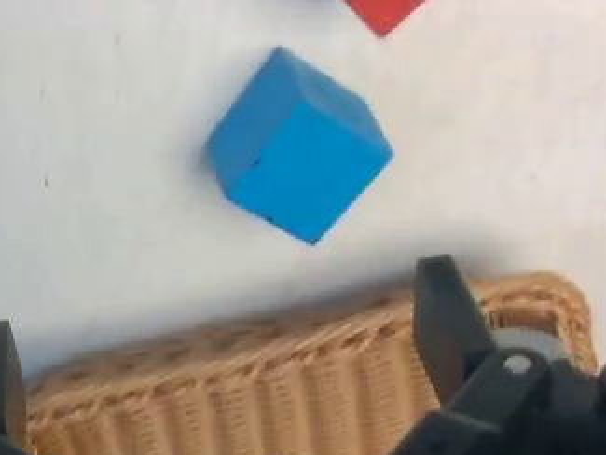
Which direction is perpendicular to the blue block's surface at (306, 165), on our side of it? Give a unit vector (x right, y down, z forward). x=0.20, y=0.53, z=-0.82
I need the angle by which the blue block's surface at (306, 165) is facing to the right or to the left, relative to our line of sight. 14° right
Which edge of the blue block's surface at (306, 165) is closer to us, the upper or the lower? Upper
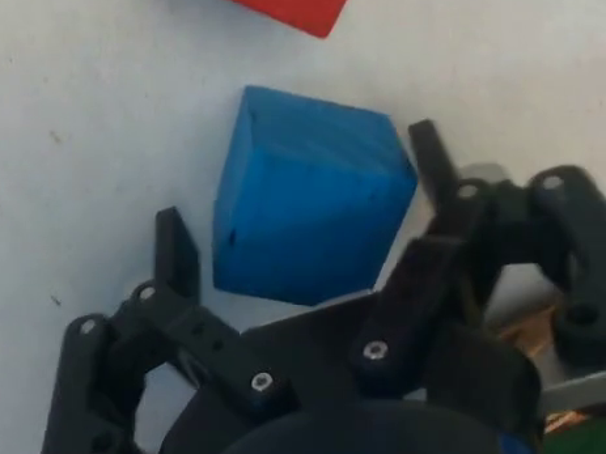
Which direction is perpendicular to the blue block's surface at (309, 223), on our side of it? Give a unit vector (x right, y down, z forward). x=0.09, y=0.52, z=-0.85
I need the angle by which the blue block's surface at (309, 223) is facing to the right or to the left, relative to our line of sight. 7° right
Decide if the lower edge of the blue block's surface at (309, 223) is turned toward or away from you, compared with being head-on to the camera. Away
